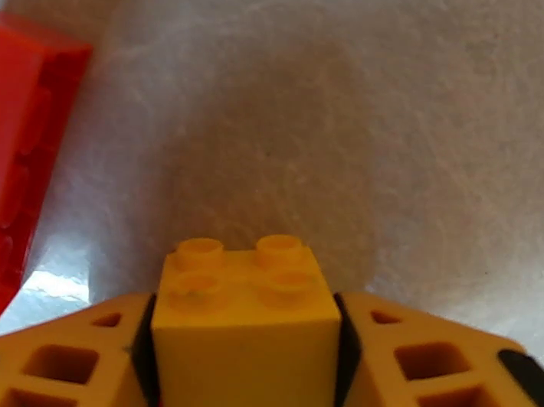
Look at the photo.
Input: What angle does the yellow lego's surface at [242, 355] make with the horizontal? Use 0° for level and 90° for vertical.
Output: 4°
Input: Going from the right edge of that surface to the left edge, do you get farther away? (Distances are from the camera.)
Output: No
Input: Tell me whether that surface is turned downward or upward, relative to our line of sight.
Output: Down
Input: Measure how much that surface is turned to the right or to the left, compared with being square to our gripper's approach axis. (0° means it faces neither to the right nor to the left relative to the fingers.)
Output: 7° right
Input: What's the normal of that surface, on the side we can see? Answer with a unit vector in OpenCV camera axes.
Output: (0.18, 0.28, -0.94)
